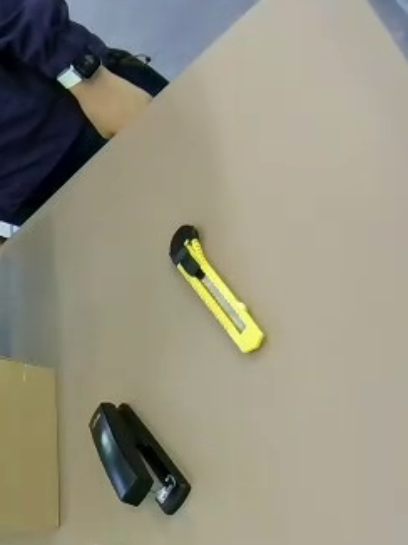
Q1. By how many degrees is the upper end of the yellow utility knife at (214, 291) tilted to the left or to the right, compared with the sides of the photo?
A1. To the left by 38 degrees

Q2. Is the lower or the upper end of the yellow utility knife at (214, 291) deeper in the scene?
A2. The upper end

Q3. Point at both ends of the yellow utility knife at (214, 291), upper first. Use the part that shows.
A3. (169, 236) and (256, 348)

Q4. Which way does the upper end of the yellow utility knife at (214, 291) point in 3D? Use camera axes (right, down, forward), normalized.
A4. x=-0.49, y=-0.60, z=0.63

